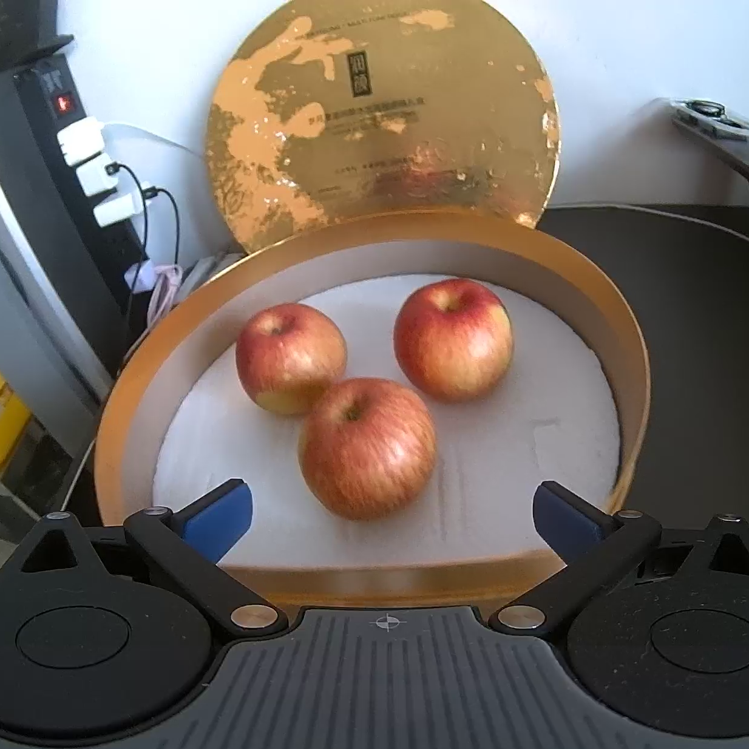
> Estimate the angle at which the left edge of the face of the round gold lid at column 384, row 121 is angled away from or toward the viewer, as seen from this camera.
away from the viewer by 11°
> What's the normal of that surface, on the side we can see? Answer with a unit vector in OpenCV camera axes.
(-0.20, 0.41, -0.89)
